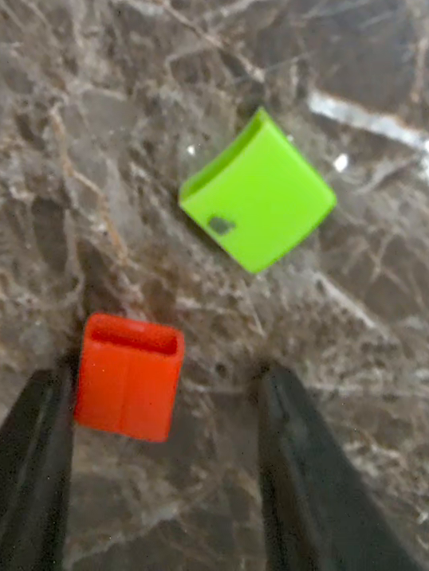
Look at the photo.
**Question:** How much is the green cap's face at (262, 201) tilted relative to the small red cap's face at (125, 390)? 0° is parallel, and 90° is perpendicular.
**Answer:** 5°

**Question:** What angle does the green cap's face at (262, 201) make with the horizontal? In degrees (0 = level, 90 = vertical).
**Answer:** 1°

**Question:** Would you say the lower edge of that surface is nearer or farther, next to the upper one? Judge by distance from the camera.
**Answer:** farther

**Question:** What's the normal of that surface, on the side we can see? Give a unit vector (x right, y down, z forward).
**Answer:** (0.01, 0.53, -0.85)

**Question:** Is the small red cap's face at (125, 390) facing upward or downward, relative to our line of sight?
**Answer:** down

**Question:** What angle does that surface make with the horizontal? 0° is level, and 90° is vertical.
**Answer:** 4°

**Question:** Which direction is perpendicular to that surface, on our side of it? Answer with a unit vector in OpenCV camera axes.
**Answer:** (0.06, 0.47, -0.88)

